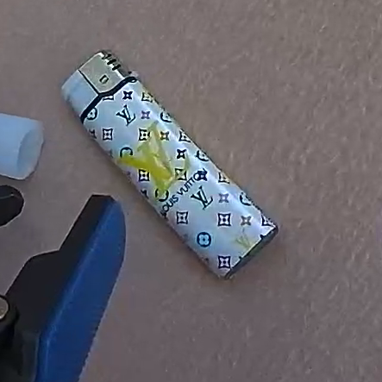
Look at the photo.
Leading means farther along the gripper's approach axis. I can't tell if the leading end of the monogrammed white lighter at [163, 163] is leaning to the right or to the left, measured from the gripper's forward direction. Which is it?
To the left.
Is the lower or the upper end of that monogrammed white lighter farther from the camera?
The upper end.
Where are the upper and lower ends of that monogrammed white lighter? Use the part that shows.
[77, 66] and [253, 257]
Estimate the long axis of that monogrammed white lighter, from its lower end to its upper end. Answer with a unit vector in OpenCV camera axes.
(-0.66, -0.71, 0.25)
